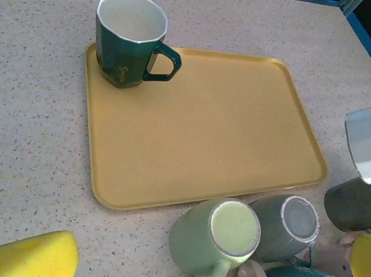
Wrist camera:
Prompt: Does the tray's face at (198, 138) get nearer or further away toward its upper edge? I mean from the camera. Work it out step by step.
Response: Normal (right, down, forward): (0.29, -0.45, -0.84)
Result: Further away.

